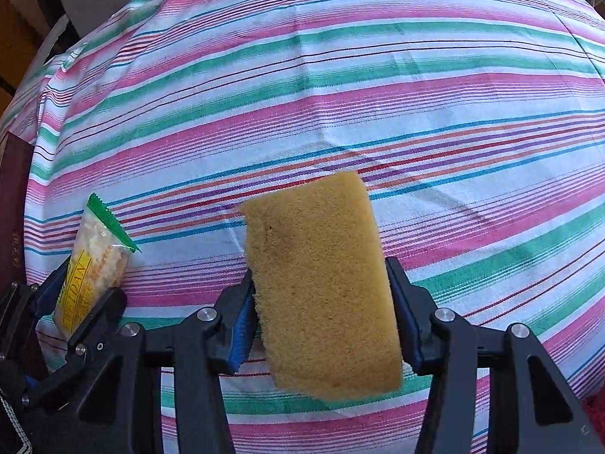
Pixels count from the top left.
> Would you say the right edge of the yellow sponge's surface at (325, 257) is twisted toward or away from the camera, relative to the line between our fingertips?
Toward
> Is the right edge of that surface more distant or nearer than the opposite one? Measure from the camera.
Nearer
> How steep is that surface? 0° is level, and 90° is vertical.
8°
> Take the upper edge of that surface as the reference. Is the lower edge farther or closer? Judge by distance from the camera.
Closer
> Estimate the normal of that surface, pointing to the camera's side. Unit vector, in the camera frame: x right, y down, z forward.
[-0.24, -0.28, -0.93]
